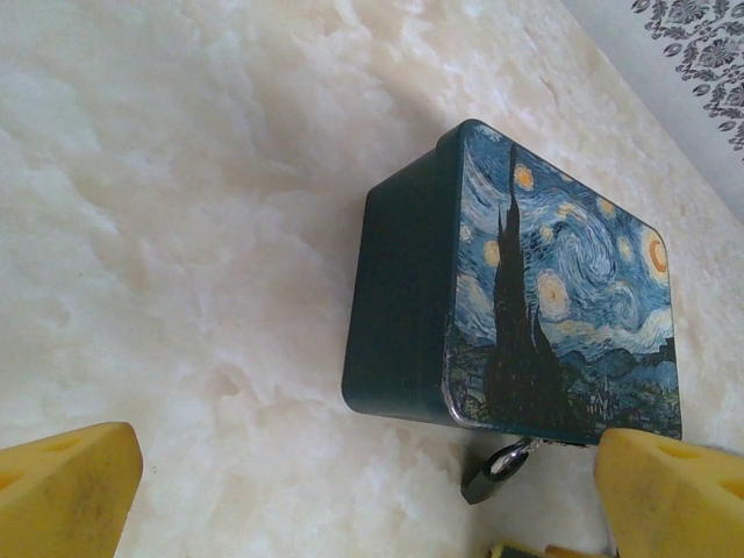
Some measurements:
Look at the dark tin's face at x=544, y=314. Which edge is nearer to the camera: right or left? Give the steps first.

Normal (right, down, forward): x=0.55, y=-0.20, z=-0.81
Result: Left.

